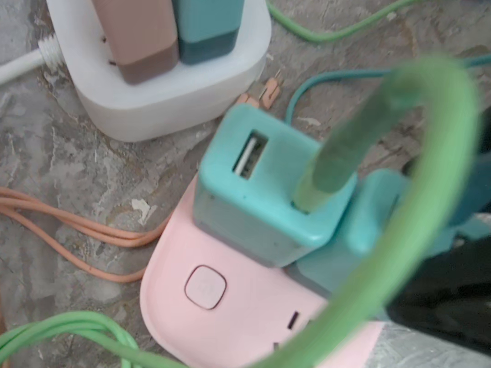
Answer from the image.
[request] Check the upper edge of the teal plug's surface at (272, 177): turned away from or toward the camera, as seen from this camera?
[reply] Away from the camera.
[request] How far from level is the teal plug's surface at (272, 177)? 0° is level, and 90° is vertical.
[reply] 3°.
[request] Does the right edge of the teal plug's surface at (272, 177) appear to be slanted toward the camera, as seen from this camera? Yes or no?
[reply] No.
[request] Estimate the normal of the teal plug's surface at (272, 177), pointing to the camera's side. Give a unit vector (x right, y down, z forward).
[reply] (0.14, -0.35, -0.93)
